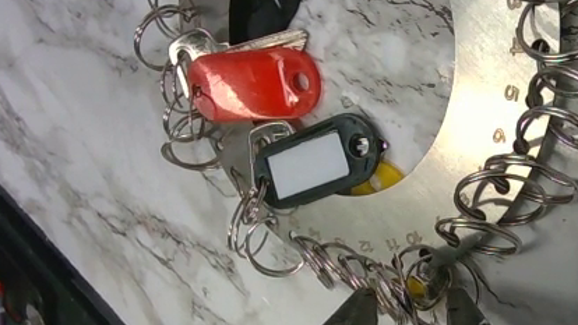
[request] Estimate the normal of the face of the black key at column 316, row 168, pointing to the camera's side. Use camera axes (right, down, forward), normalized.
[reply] [-0.64, 0.08, -0.77]
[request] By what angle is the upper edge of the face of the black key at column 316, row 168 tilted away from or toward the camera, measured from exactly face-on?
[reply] 6 deg toward
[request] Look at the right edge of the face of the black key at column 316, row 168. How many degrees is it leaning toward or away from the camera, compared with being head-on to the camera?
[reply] 37 deg toward
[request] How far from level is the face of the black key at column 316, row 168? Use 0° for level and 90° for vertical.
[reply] 14 deg
